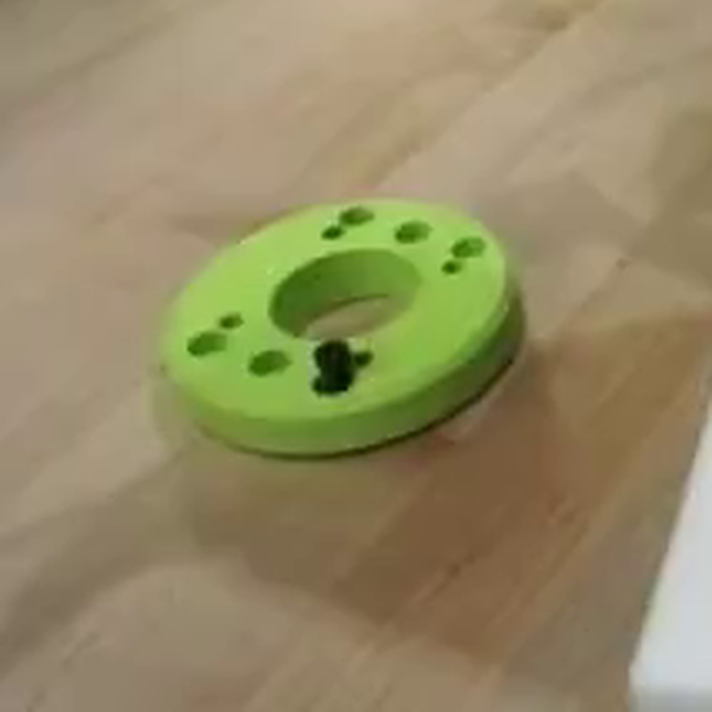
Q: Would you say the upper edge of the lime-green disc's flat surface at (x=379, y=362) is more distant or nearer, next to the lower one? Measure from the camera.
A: more distant
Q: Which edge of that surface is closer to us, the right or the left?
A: right
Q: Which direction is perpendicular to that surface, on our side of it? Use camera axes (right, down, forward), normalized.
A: [-0.23, -0.69, -0.69]
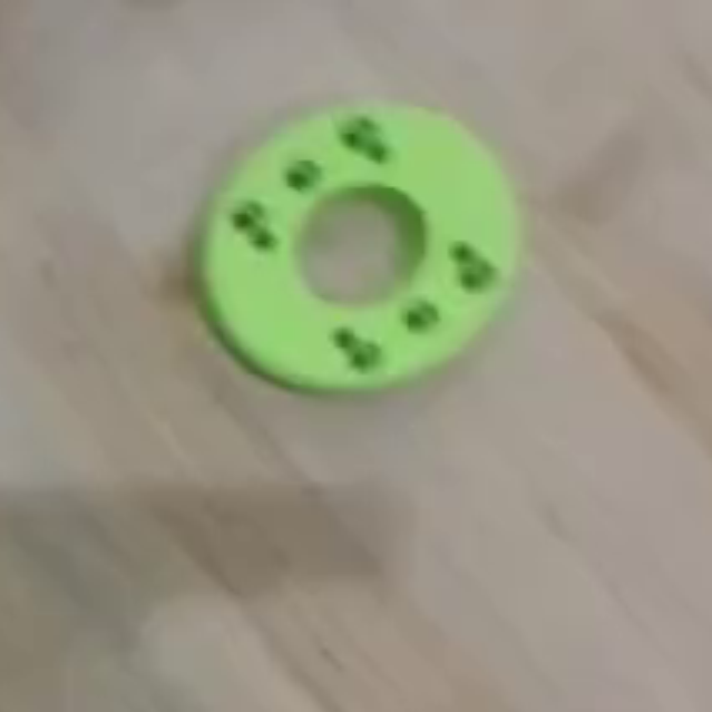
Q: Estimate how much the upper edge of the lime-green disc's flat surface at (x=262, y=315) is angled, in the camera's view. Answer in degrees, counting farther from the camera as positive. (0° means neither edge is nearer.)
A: 7
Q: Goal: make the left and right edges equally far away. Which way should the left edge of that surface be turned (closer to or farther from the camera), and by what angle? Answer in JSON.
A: {"turn": "farther", "degrees": 14}
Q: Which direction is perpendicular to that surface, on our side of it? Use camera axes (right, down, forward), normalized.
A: [0.30, -0.08, -0.95]
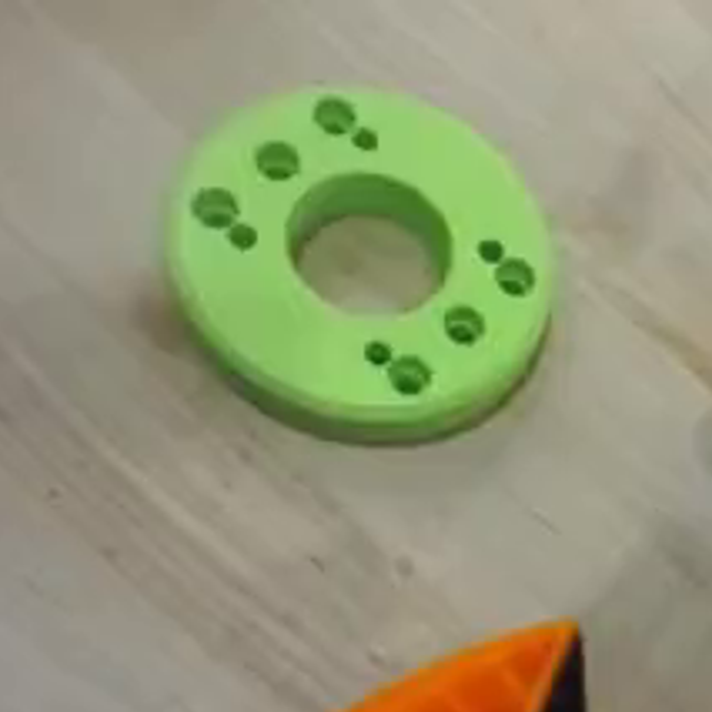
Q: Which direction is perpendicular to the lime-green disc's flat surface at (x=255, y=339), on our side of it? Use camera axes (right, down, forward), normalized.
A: [0.04, -0.40, -0.92]
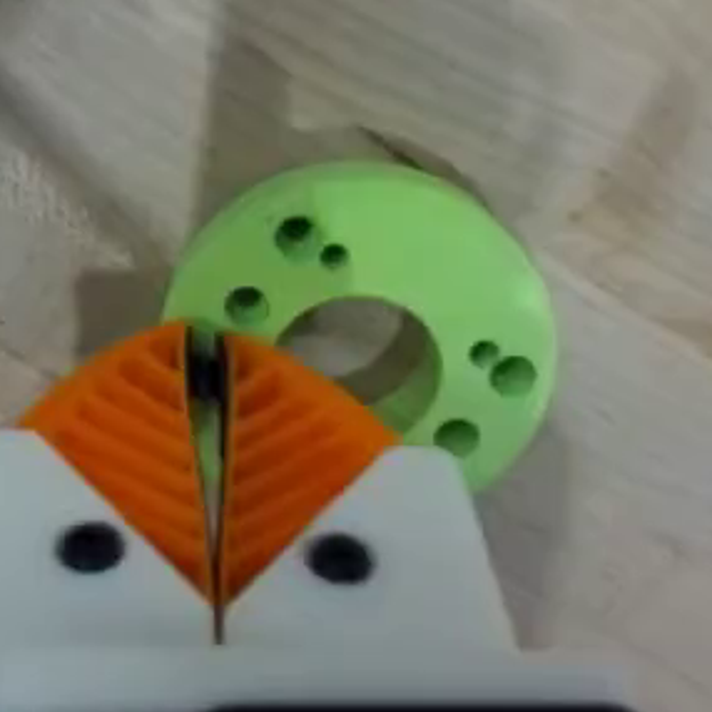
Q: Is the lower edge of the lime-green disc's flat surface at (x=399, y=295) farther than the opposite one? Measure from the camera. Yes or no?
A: yes
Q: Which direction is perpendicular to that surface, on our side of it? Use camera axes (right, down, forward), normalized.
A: [0.13, 0.43, -0.89]
